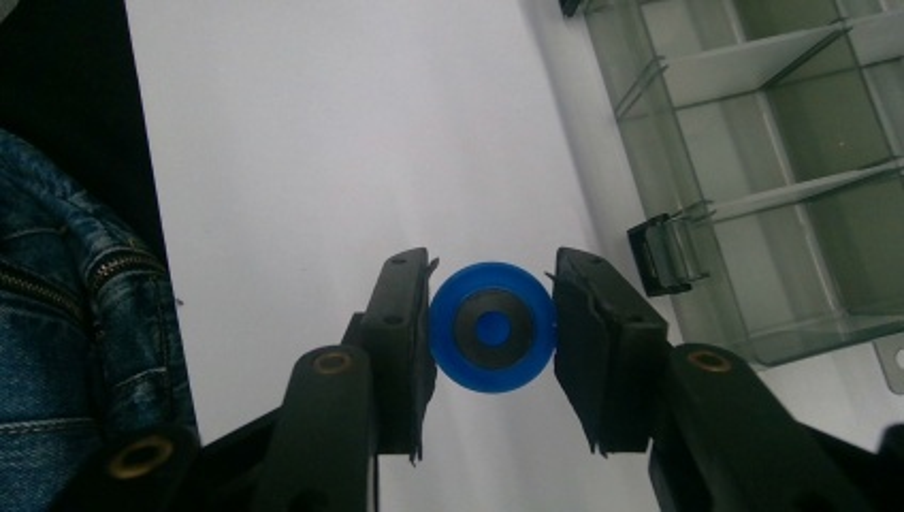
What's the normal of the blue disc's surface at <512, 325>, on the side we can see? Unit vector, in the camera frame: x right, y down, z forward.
[0.02, 0.02, -1.00]
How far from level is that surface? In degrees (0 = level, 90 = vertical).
9°
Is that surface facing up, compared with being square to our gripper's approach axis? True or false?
true
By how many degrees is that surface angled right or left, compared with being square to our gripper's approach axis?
right by 1°
